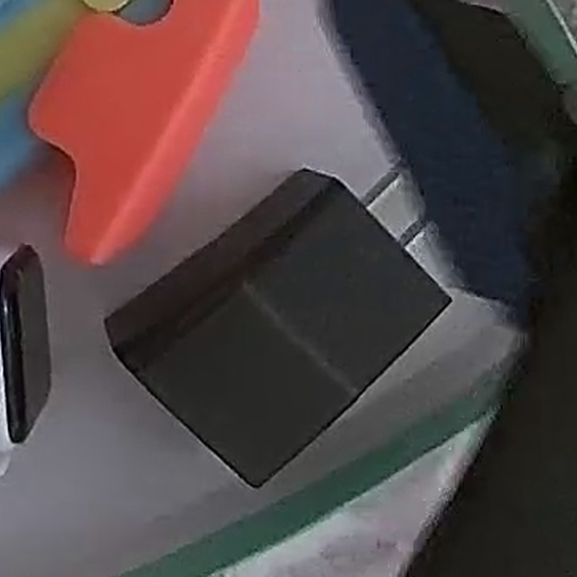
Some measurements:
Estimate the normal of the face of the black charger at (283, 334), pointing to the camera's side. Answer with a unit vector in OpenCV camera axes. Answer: [0.26, 0.18, -0.95]
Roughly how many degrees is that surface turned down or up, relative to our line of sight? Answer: 14° down
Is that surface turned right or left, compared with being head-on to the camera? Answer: right
